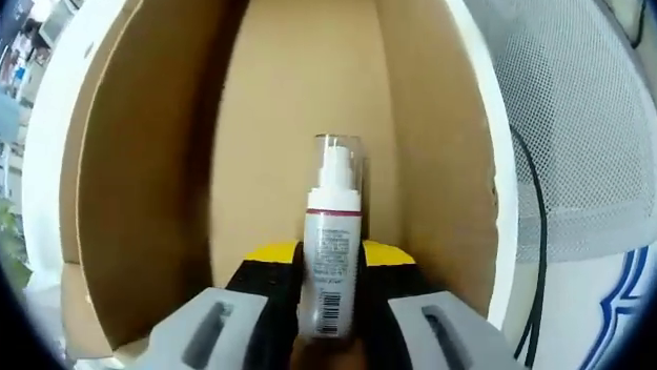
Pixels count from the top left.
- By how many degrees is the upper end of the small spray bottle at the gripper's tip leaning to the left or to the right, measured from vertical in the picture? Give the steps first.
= Ends: upper [340, 135]; lower [325, 340]
Result: right by 4°
